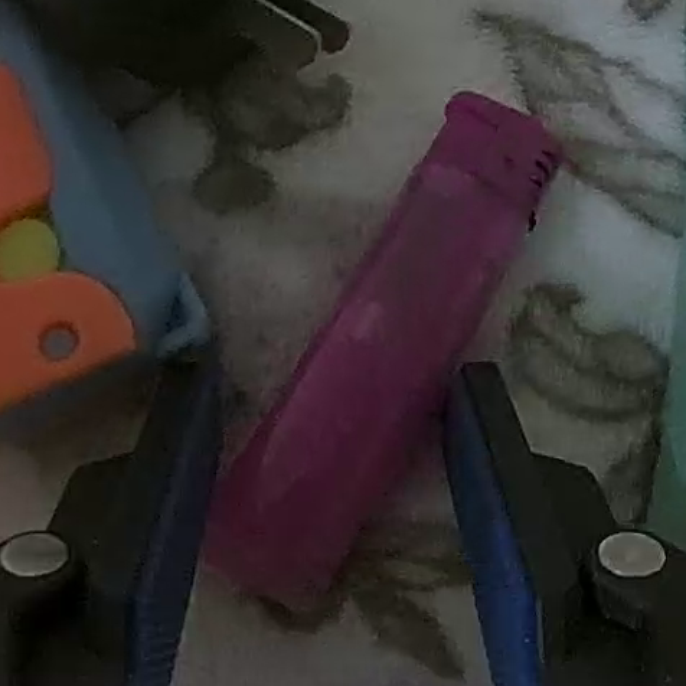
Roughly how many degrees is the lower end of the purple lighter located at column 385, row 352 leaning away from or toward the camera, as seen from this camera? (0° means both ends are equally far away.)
Toward by 13 degrees.
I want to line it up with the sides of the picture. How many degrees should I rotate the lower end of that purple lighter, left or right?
Turn it right by 32 degrees.
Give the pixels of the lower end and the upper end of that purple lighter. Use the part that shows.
column 236, row 585 and column 526, row 113
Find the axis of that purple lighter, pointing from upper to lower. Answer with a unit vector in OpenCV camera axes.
[-0.52, 0.83, -0.18]
